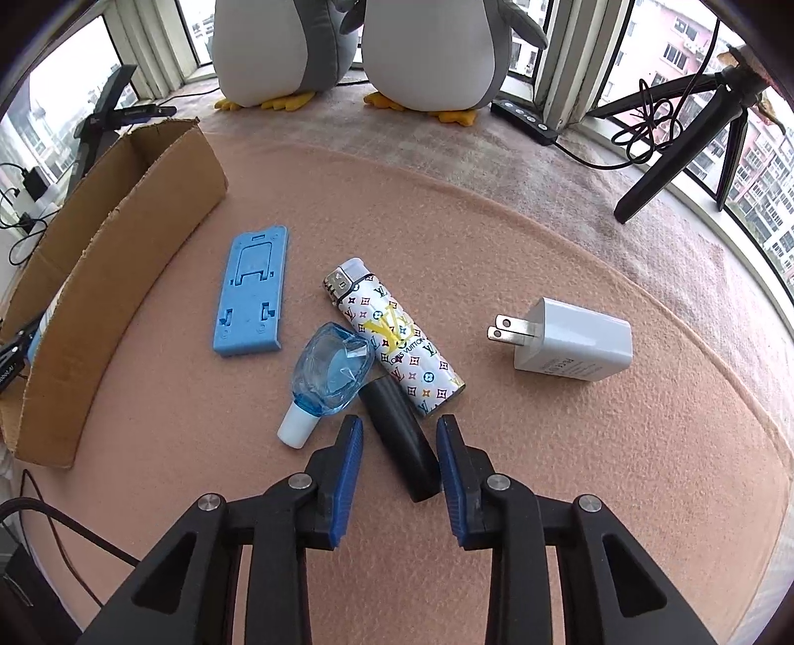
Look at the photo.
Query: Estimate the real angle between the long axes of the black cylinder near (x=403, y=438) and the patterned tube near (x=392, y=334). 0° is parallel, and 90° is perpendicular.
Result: 11°
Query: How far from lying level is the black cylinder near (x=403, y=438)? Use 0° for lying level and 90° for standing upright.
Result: 4°
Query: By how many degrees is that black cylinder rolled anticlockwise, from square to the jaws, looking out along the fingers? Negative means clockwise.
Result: 29
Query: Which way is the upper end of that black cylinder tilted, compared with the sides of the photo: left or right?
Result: left
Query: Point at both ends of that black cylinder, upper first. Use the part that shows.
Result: (x=375, y=379) and (x=431, y=496)
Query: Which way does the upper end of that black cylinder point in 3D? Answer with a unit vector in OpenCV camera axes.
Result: x=-0.42, y=-0.86, z=0.30
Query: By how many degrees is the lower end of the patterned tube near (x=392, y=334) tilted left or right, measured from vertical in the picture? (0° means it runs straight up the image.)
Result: right by 37°
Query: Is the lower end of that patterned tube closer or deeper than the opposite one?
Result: closer
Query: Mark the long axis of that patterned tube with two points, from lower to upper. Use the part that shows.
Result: (x=444, y=404) and (x=340, y=264)
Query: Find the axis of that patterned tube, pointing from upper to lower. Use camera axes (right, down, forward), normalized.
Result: x=0.57, y=0.75, z=-0.34
